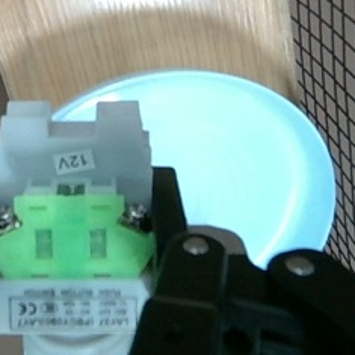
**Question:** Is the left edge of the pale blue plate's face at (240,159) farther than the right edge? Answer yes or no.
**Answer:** no

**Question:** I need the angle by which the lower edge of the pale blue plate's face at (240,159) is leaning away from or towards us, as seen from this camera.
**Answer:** 36° away from us

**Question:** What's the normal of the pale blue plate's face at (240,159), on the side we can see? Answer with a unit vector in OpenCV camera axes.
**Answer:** x=0.16, y=0.60, z=-0.78

